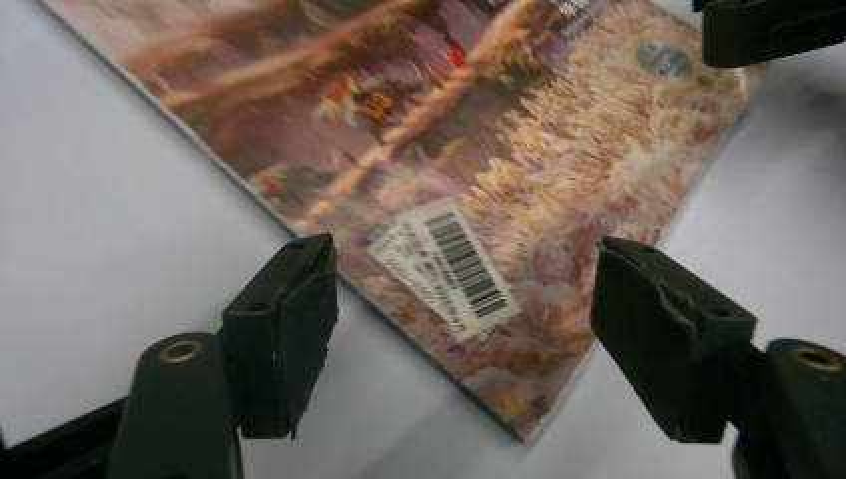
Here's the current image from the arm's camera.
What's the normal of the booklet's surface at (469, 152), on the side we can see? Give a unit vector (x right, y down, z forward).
[0.14, -0.45, -0.88]

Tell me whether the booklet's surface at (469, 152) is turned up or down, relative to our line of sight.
Up

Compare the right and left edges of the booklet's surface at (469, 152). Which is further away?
Right

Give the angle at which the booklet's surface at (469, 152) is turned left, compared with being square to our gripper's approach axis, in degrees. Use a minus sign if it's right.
-11

